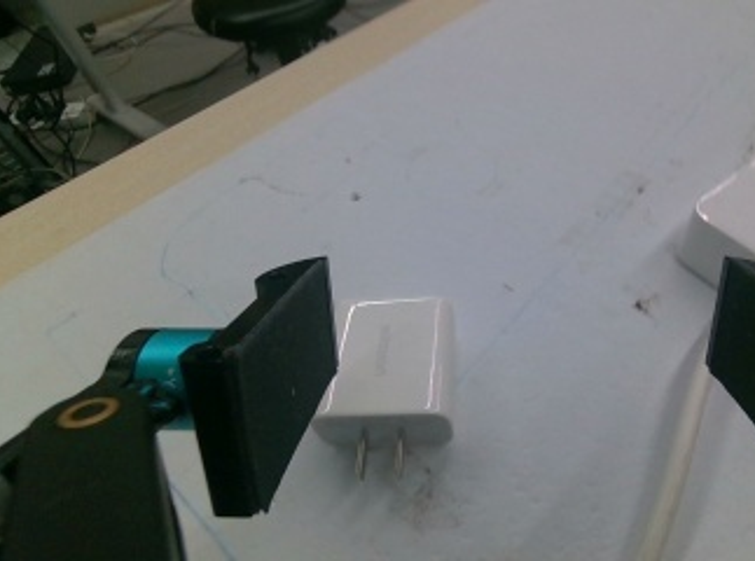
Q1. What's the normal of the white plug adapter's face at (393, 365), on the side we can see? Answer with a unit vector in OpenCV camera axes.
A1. (-0.18, -0.64, -0.74)

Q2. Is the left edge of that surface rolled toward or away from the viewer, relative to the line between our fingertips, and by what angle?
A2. 2 degrees away from the viewer

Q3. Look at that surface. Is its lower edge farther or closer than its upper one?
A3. closer

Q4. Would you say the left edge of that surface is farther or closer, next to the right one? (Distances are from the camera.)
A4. farther

